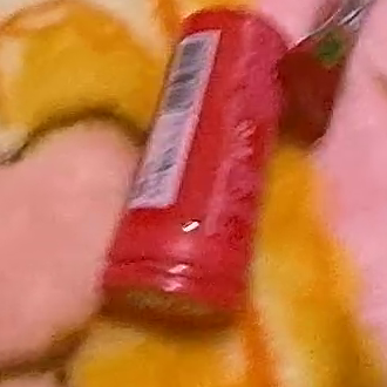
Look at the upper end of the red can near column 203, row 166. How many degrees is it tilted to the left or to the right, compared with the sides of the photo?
13 degrees to the right

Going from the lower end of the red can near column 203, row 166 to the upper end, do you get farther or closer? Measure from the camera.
farther

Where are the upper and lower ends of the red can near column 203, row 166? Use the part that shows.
column 236, row 7 and column 166, row 322

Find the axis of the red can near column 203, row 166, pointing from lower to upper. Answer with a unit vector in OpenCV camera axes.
x=0.19, y=-0.87, z=0.45

